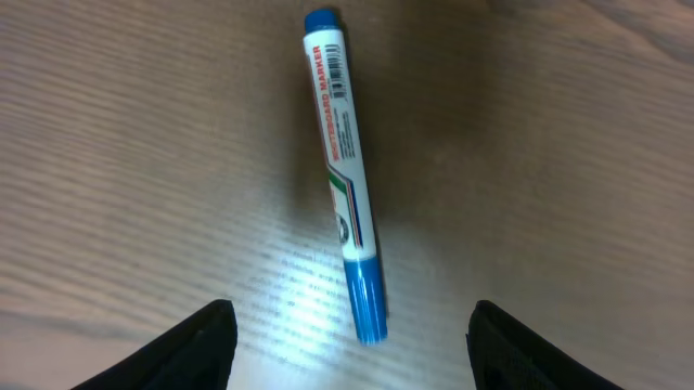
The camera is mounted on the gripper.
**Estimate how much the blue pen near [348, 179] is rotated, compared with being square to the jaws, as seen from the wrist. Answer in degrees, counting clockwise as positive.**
-11

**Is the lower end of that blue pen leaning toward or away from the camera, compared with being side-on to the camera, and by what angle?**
7° away

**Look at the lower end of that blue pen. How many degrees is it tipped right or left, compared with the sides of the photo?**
9° right

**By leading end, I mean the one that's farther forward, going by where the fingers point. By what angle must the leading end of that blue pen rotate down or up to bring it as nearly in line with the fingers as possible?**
turn it 72° down

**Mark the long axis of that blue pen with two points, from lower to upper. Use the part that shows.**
[375, 342] and [320, 9]

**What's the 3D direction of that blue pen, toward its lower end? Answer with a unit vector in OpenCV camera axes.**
x=0.16, y=0.98, z=0.14

